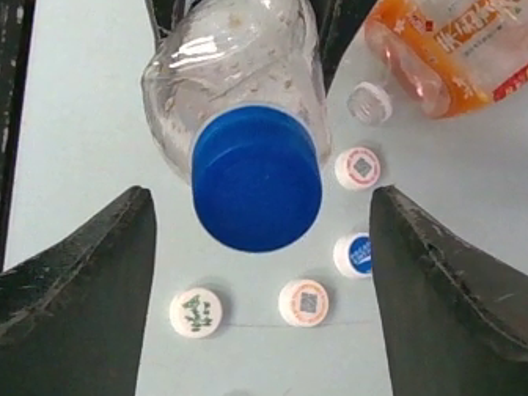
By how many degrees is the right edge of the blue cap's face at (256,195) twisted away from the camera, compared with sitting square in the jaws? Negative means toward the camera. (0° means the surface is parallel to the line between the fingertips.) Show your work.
Normal (right, down, forward): (0.07, 0.45, -0.89)
Line between the fingertips: (1.00, -0.01, -0.01)
Result: 4
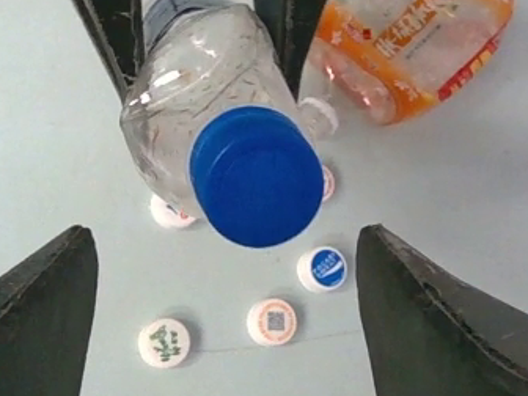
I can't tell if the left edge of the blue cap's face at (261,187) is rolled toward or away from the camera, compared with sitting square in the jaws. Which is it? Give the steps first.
Normal (right, down, forward): (0.19, 0.31, -0.93)
Line between the fingertips: (1.00, -0.01, 0.04)
Result: toward
